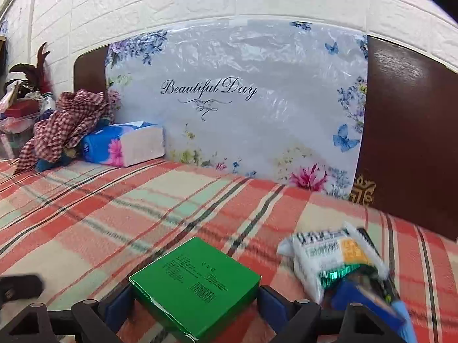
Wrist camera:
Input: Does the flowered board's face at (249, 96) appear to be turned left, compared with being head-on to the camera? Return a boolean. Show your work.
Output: Normal (right, down, forward): (-0.42, 0.24, -0.88)
Result: True
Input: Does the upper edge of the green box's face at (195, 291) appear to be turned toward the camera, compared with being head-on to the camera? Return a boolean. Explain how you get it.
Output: Normal (right, down, forward): (0.09, -0.91, -0.42)
Result: False
